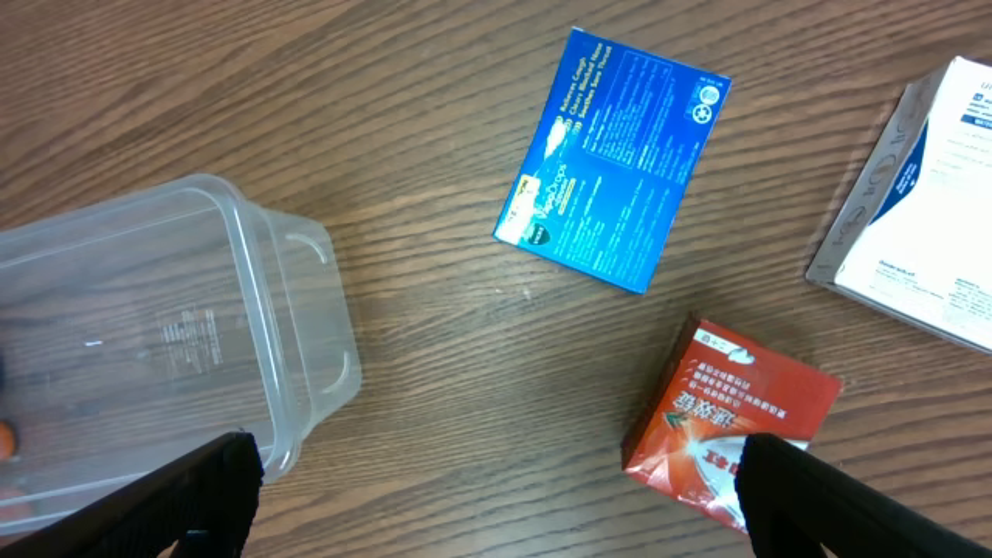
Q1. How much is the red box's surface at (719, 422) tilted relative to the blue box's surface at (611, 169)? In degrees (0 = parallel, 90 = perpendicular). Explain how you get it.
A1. Normal (right, down, forward): (-0.17, 0.05, -0.99)
Other normal: (-0.15, 0.04, -0.99)
Result: 1 degree

